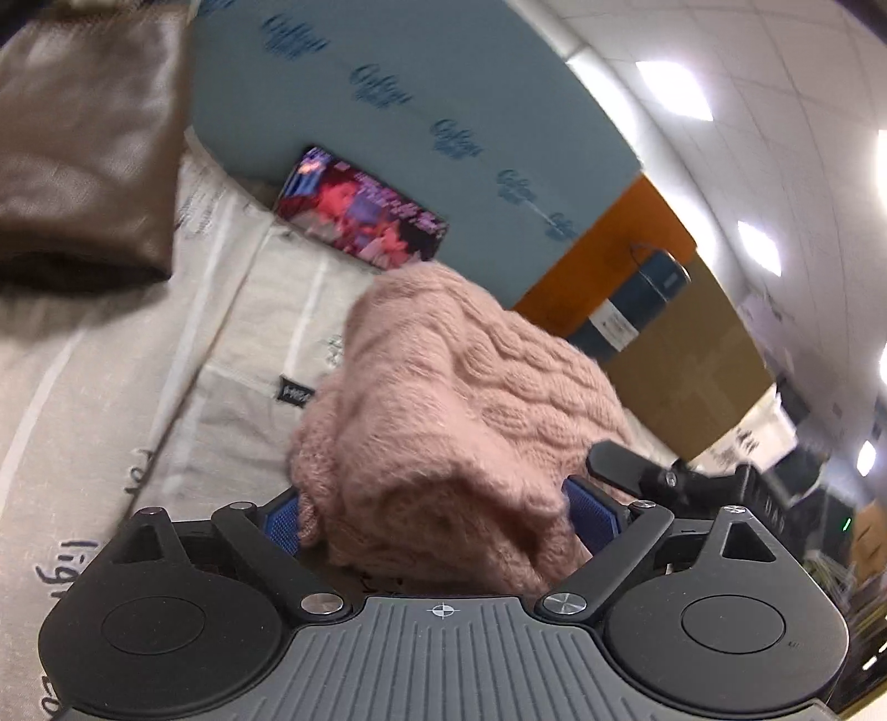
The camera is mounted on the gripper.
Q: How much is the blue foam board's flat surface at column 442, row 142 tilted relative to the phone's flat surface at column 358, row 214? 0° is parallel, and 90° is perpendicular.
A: 26°.
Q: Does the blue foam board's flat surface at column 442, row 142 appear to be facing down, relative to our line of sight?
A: Yep.
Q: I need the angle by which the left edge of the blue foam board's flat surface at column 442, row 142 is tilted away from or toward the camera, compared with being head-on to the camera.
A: Toward the camera by 21°.
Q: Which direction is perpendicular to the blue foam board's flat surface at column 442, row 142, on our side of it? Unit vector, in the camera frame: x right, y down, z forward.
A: x=0.34, y=0.67, z=-0.66
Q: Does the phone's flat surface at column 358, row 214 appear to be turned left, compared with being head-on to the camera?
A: Nope.
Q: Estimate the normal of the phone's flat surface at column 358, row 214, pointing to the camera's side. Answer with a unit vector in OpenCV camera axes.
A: x=0.58, y=0.29, z=-0.76
